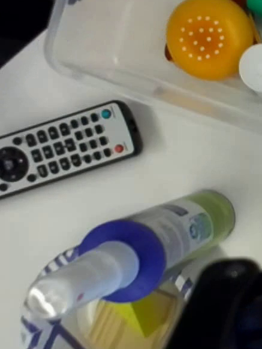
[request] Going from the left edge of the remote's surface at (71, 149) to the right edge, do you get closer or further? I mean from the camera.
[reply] closer
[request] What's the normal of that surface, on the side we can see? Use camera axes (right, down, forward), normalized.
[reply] [-0.49, 0.06, -0.87]
